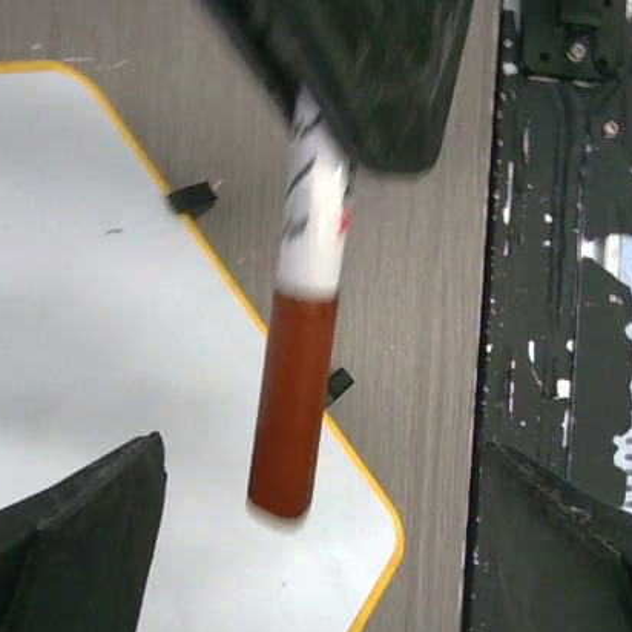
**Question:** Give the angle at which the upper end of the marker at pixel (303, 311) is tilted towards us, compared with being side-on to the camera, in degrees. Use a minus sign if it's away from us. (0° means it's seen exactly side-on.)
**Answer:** 15

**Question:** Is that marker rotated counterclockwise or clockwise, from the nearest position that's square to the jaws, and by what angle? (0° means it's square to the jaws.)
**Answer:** 10 degrees clockwise.

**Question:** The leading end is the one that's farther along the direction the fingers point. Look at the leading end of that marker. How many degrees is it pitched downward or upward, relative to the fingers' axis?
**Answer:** 58 degrees upward.

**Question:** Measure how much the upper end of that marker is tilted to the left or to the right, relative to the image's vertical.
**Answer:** 8 degrees to the right.

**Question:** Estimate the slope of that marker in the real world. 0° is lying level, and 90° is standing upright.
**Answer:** 17 degrees.

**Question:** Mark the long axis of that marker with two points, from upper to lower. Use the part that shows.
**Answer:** (332, 94) and (276, 518)

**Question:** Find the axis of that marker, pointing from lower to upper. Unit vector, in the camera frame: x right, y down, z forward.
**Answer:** [0.14, -0.96, -0.23]

